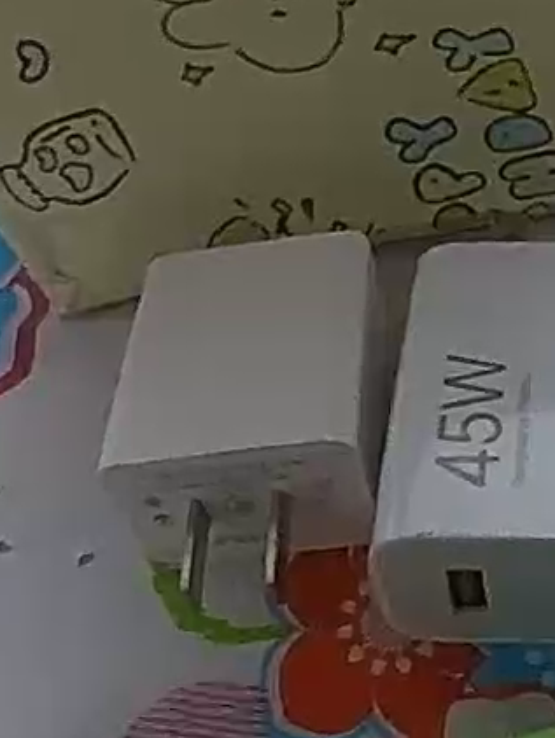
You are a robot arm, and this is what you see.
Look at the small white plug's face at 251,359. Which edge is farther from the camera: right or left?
the left edge

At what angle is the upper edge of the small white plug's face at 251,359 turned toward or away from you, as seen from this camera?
44° away from me

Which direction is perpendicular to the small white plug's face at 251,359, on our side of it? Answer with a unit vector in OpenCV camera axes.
x=-0.22, y=-0.67, z=-0.71

